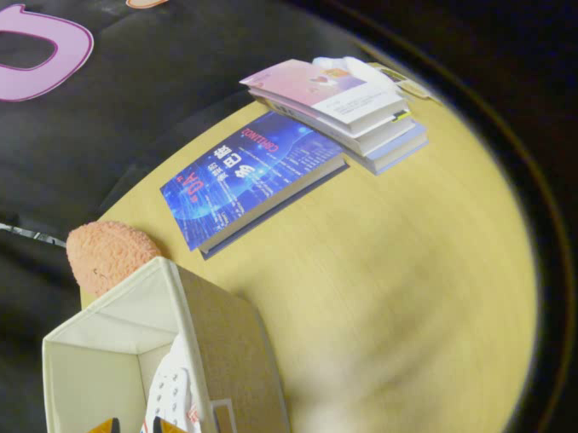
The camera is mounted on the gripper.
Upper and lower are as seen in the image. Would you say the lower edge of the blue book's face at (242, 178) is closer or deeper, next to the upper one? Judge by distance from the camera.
closer
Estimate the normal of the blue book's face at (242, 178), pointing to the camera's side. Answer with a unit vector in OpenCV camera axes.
(-0.30, -0.52, -0.80)
